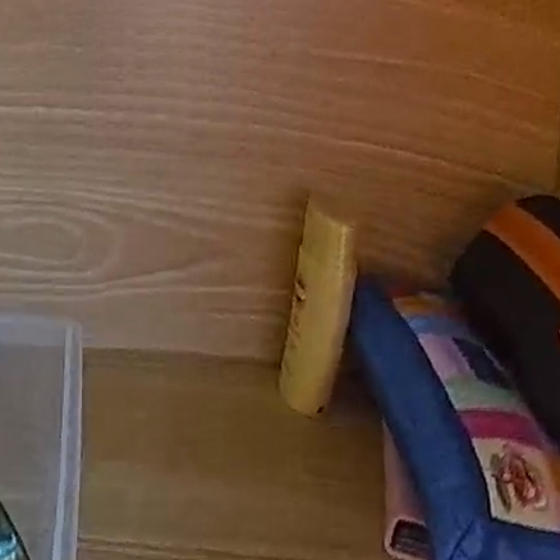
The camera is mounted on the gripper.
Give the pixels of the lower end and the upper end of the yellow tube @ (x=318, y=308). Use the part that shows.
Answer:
(x=298, y=411) and (x=333, y=204)
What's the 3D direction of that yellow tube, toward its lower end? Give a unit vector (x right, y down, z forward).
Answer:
[-0.17, 0.92, 0.35]
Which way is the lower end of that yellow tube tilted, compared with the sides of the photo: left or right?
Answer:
Left
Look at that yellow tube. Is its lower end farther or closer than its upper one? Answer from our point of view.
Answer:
Farther
